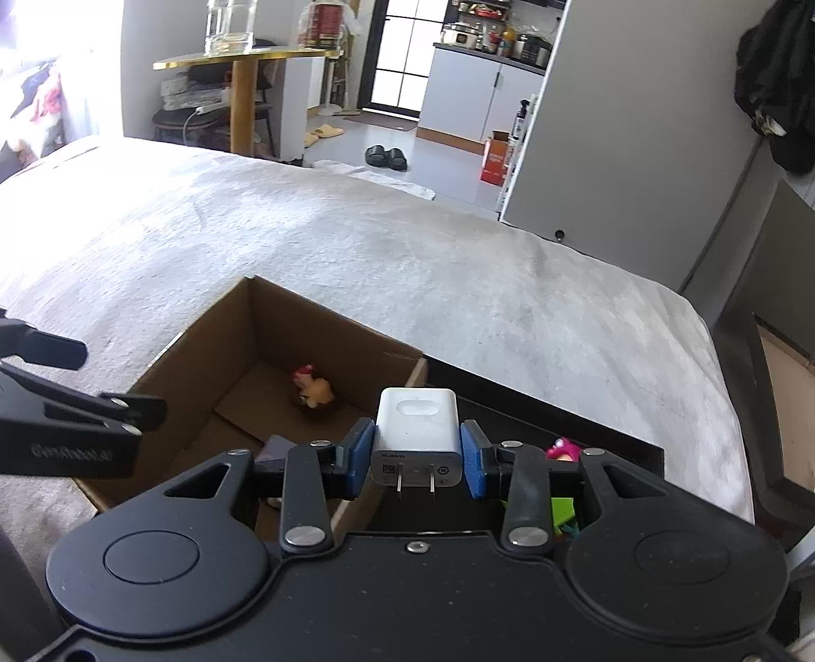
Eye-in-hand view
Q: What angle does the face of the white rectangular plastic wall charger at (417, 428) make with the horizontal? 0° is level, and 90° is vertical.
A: 17 deg
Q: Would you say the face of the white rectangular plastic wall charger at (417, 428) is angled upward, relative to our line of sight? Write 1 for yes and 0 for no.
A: 1
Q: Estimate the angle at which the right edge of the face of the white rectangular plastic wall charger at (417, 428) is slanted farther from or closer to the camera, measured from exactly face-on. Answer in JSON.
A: {"direction": "none", "degrees": 0}
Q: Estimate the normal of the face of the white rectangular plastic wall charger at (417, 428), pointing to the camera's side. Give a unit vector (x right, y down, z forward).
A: x=-0.02, y=-0.87, z=-0.49
